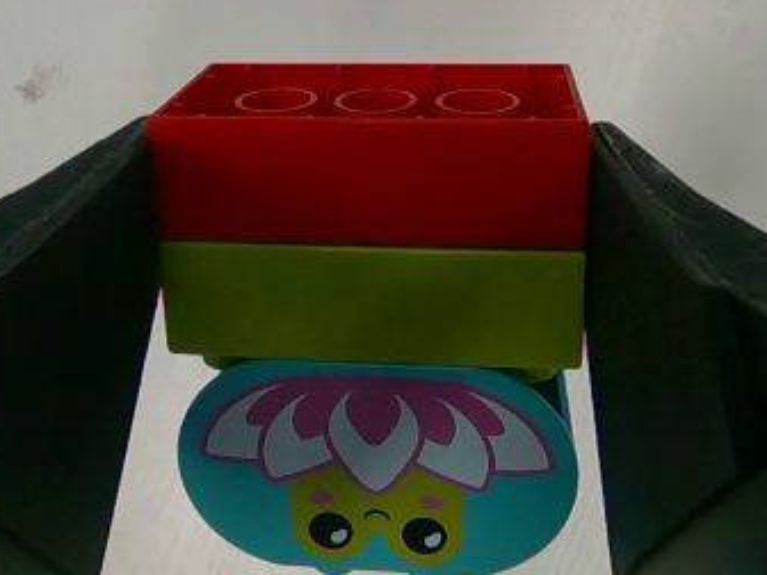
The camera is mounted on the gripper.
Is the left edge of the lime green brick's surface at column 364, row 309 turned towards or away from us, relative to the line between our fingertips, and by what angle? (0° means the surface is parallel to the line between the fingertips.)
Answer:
Away by 5°.
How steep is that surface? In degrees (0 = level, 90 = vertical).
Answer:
26°.
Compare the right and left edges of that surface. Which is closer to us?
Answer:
Right.
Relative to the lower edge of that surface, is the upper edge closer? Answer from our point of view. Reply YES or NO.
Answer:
YES
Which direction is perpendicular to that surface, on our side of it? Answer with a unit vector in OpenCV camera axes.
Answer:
x=-0.11, y=0.47, z=-0.88
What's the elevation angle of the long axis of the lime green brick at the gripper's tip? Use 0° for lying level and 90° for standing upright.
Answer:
11°.
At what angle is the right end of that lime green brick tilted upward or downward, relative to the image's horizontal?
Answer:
Down by 2°.
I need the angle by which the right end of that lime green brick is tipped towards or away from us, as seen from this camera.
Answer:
Towards by 7°.
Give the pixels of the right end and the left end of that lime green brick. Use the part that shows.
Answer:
column 583, row 315 and column 156, row 299
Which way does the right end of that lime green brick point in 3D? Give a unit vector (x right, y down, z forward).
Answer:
x=0.99, y=0.04, z=-0.11
